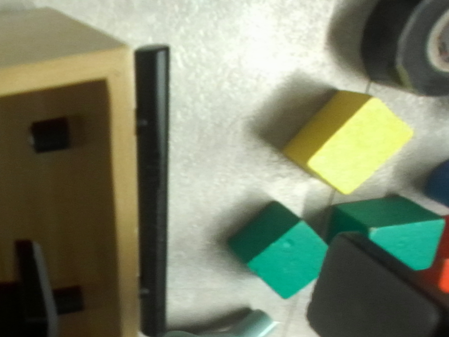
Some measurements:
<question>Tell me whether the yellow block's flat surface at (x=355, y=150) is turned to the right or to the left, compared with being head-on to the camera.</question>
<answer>Right</answer>
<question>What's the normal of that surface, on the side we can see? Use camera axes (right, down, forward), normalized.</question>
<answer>(0.37, 0.34, -0.86)</answer>
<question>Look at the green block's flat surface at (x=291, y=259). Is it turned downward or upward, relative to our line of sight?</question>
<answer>Down</answer>
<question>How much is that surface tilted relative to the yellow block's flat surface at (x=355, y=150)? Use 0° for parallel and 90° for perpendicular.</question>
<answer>0 degrees</answer>
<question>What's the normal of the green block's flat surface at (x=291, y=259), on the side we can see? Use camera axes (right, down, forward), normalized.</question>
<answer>(0.37, 0.35, -0.86)</answer>
